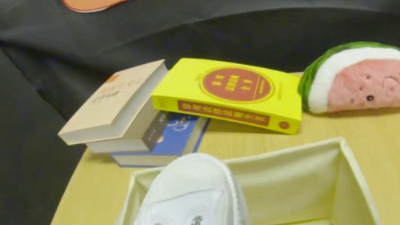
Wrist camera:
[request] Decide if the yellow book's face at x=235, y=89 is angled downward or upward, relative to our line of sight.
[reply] up
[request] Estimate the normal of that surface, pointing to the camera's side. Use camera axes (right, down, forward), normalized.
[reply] (-0.01, -0.74, -0.68)
